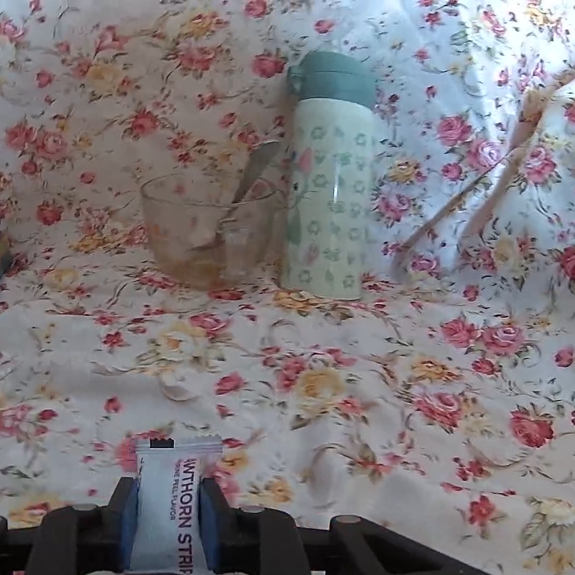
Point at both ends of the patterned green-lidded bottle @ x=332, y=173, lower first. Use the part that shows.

x=322, y=297 and x=332, y=51

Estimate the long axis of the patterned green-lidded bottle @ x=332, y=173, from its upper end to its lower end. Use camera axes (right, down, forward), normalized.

[-0.10, 0.98, 0.16]

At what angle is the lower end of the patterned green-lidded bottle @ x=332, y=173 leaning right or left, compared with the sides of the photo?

left by 2 degrees

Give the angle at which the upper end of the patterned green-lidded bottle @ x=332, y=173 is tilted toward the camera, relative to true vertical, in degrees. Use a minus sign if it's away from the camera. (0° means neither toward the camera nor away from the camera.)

-19

